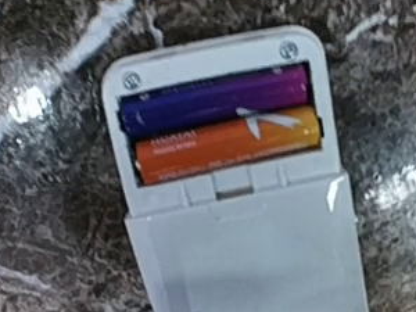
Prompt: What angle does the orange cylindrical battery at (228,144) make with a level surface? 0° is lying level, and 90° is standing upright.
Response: 2°

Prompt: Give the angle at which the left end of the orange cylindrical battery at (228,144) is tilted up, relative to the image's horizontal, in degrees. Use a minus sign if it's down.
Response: -13

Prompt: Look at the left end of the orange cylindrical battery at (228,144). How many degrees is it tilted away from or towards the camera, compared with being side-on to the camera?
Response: 0°

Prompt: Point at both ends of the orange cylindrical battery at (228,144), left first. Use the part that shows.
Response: (137,165) and (319,124)

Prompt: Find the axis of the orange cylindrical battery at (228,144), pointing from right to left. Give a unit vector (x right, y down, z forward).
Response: [-0.97, 0.22, 0.04]

